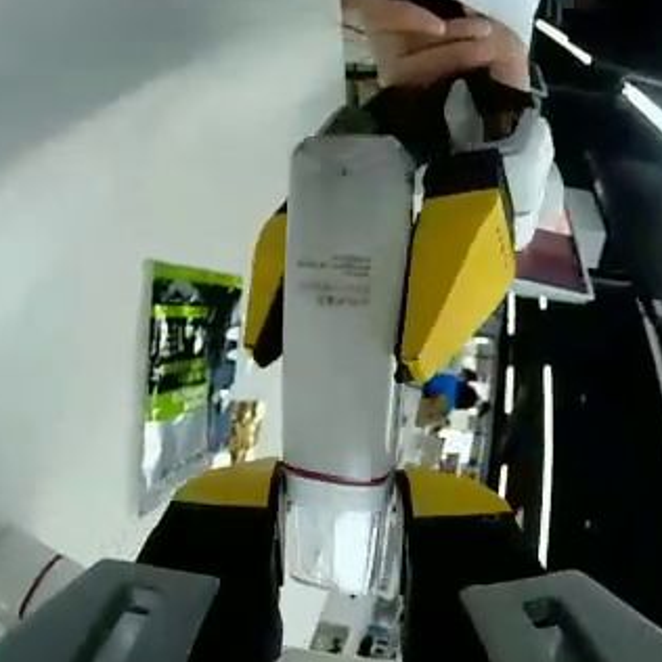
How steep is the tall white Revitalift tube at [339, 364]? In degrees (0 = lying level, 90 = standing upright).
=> 4°
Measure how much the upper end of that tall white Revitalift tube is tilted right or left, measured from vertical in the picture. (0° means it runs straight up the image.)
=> 2° right
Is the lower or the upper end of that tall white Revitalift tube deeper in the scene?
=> lower
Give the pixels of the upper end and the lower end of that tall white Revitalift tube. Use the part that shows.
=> [348, 135] and [331, 591]
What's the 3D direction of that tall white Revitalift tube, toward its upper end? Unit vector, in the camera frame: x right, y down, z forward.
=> x=0.04, y=-0.99, z=-0.13
